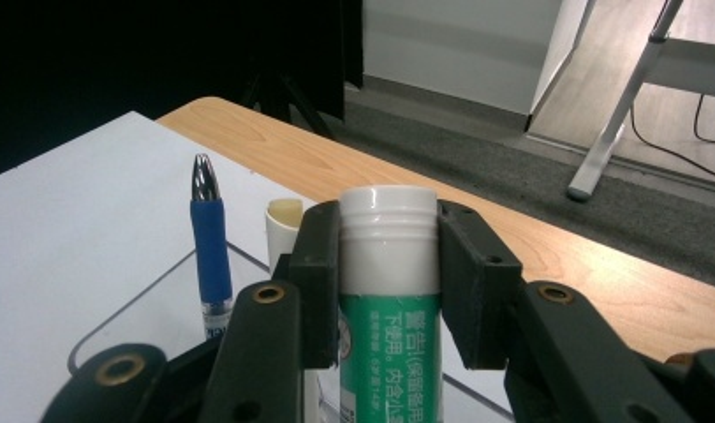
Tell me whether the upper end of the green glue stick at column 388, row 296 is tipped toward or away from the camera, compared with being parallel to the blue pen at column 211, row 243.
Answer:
away
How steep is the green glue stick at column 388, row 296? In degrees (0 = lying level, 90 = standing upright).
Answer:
39 degrees
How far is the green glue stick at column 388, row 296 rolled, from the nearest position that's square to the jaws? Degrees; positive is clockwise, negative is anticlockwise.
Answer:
-2
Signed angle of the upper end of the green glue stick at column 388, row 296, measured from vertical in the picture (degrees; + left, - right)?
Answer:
2
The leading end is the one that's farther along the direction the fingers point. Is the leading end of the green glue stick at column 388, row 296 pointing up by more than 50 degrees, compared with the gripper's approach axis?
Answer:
yes
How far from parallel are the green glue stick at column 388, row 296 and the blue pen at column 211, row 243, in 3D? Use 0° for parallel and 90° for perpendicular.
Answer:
19 degrees
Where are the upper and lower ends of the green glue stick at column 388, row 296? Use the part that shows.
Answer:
column 384, row 185 and column 394, row 422
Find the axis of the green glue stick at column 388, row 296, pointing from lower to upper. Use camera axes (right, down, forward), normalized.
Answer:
x=-0.03, y=-0.99, z=0.13
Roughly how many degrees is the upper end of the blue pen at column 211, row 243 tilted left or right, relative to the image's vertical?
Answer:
6 degrees left
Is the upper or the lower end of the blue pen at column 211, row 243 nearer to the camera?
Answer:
upper
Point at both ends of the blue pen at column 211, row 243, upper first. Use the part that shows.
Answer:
column 202, row 154 and column 220, row 335
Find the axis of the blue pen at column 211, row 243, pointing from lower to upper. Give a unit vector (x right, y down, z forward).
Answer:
x=-0.02, y=-0.98, z=-0.20
